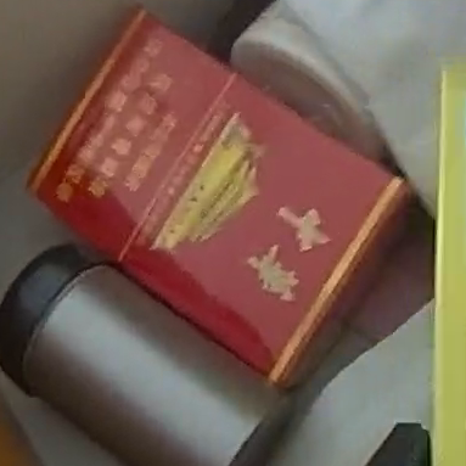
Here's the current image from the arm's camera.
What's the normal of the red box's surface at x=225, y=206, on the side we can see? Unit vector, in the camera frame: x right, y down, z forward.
x=-0.25, y=-0.18, z=-0.95

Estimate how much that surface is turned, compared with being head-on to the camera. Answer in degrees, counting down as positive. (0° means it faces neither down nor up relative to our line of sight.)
-12

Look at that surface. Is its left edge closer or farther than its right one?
farther

